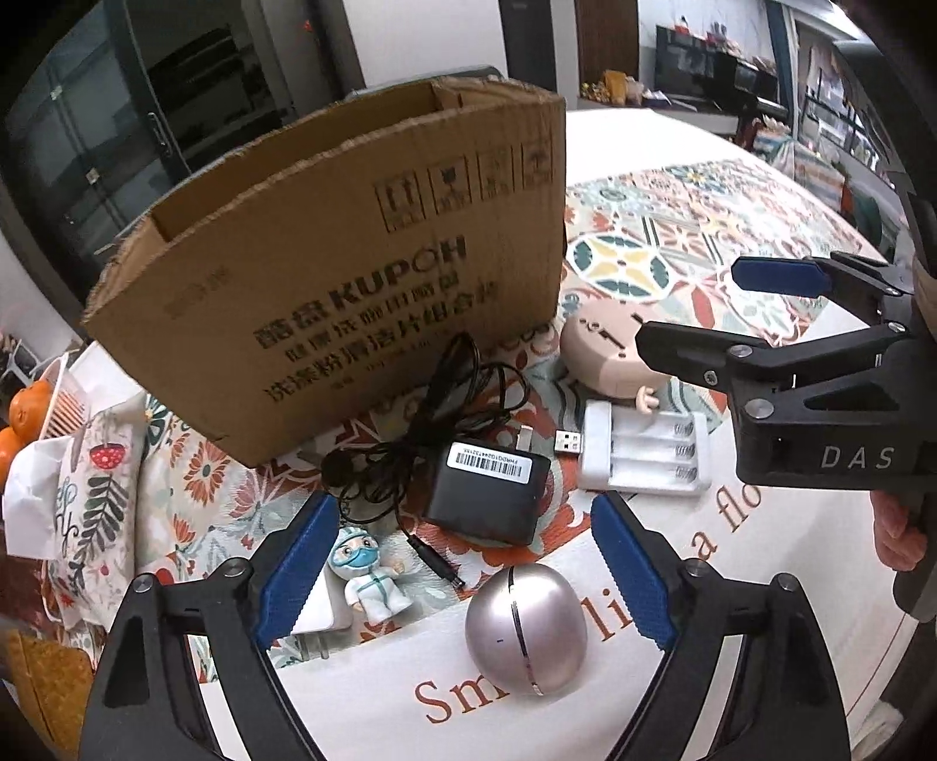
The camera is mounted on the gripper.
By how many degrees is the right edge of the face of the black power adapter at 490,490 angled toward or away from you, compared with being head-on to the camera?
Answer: away by 3°
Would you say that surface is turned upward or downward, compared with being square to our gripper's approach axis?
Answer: up
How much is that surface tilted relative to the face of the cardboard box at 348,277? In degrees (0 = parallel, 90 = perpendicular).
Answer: 80°
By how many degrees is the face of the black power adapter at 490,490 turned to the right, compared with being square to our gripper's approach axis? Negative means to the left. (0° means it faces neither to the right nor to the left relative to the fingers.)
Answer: -2
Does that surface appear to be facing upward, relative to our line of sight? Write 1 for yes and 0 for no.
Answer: 1
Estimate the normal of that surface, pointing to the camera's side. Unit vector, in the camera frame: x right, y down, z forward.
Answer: (-0.01, -0.43, -0.90)
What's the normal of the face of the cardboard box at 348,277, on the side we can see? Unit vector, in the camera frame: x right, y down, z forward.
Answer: (0.46, 0.71, -0.54)
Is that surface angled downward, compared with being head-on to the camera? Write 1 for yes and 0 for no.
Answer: 1
